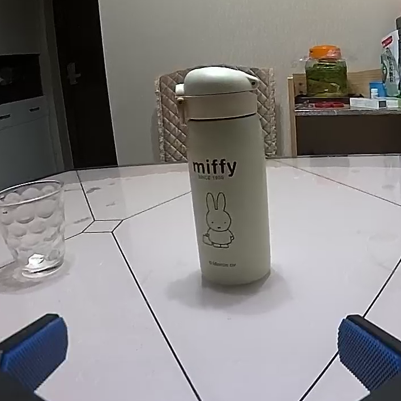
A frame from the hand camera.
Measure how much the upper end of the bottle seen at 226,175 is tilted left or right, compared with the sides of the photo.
6° left
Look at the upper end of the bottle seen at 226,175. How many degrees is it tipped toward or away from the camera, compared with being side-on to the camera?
14° toward
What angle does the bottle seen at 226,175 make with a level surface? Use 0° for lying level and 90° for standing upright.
88°
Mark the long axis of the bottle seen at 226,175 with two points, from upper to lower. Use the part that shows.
213,66 and 237,284
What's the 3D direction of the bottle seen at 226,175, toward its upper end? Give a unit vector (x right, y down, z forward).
(-0.12, -0.95, -0.27)
